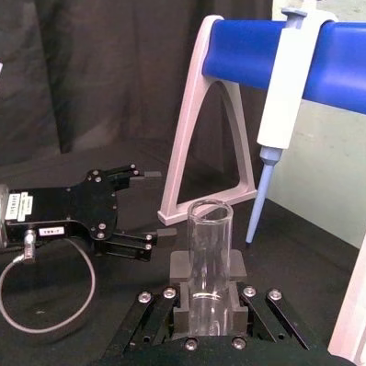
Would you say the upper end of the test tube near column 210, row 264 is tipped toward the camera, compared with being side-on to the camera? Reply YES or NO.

YES

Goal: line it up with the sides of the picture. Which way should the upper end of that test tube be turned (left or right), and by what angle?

turn it right by 1°

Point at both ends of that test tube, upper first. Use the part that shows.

column 209, row 199 and column 211, row 335

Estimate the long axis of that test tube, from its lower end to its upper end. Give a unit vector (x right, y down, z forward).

[-0.03, -0.96, -0.28]

